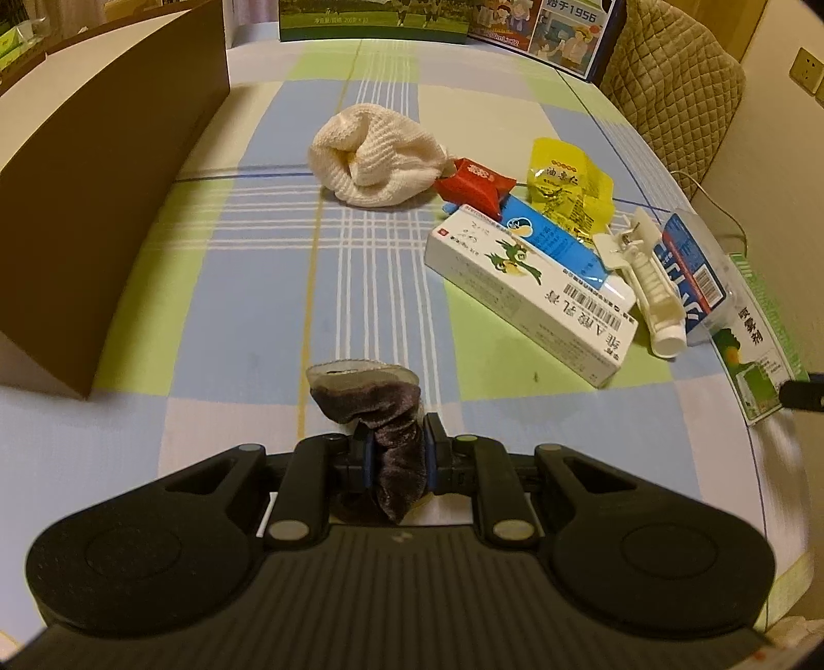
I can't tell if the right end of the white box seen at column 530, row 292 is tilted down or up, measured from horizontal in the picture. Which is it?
Down.

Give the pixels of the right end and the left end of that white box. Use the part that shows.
column 622, row 363 and column 434, row 227

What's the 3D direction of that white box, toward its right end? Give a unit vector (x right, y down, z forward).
x=0.77, y=0.59, z=-0.23

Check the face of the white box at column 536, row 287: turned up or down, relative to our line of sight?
Up.

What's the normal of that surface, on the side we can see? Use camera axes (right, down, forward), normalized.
x=0.12, y=-0.50, z=-0.86

